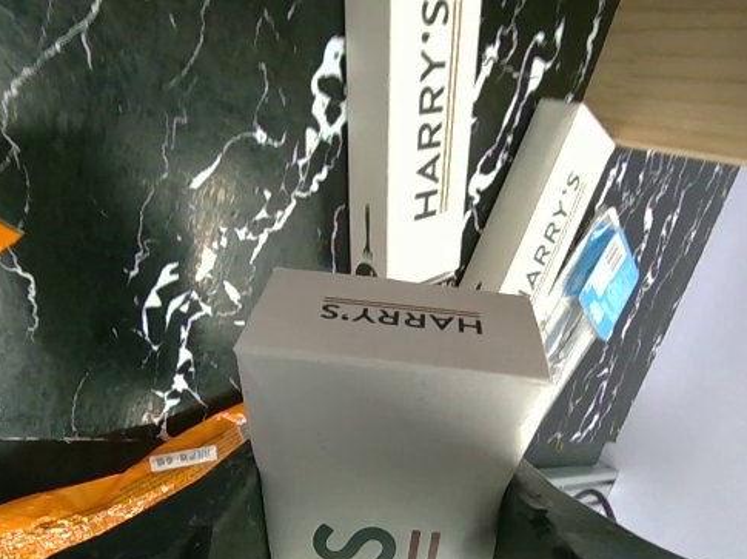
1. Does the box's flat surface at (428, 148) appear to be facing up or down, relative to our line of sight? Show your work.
Normal (right, down, forward): (0.64, 0.30, -0.71)
Result: Down
